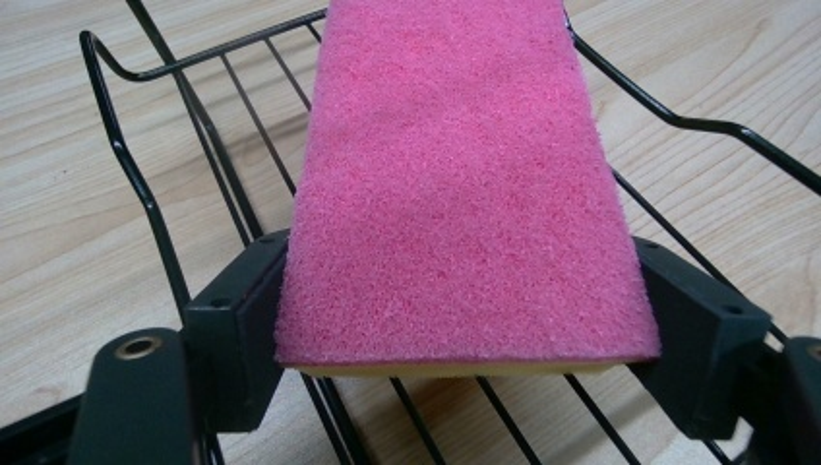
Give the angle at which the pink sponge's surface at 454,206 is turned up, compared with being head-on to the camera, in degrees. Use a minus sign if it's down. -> 32
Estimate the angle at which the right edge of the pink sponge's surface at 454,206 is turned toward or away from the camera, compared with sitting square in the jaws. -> 0°
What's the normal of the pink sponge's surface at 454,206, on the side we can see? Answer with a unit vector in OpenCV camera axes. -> (0.00, -0.48, -0.88)
